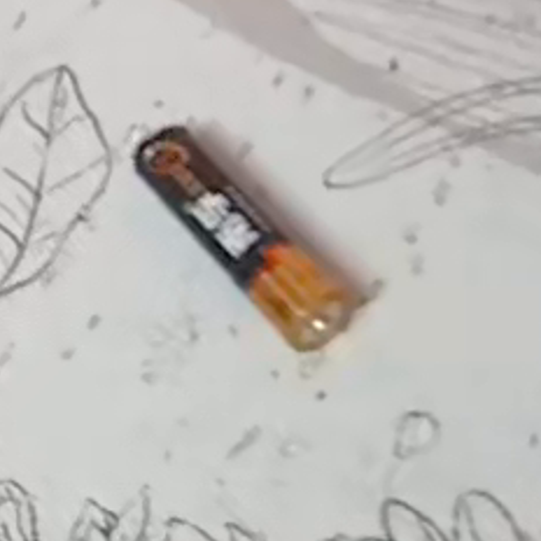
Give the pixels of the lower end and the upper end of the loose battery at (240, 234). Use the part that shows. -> (335, 336) and (146, 134)
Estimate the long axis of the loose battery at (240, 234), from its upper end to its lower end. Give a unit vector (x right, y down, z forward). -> (0.59, 0.62, -0.52)
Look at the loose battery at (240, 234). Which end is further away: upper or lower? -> The upper end.
